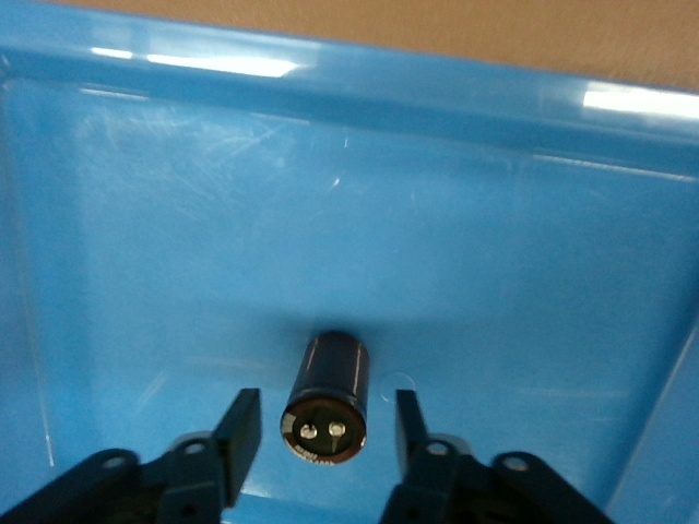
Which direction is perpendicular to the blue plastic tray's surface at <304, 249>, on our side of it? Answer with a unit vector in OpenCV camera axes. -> [-0.08, 0.32, -0.94]
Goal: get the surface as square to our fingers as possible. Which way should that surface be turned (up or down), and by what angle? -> turn it 15° up
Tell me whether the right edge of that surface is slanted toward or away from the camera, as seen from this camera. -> toward
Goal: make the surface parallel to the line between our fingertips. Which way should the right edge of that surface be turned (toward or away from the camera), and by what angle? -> turn it 4° away from the camera
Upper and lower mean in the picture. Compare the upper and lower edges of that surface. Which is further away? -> lower
